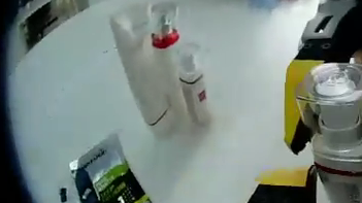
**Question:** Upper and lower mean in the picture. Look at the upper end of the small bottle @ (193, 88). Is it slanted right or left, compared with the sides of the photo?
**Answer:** left

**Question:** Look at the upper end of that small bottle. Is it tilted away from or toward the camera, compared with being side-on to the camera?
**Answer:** toward

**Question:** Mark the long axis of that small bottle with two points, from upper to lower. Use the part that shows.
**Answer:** (187, 50) and (202, 125)

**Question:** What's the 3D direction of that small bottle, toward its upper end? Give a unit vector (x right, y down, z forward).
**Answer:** x=-0.23, y=-0.78, z=-0.58

